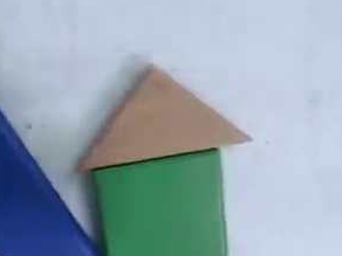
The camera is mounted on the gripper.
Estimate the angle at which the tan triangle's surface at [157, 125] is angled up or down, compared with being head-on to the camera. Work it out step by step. Normal (right, down, forward): (0.09, 0.16, -0.98)
Result: 9° down
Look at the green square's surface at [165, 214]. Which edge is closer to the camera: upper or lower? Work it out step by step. Normal (right, down, forward): (0.11, 0.17, -0.98)
Result: upper
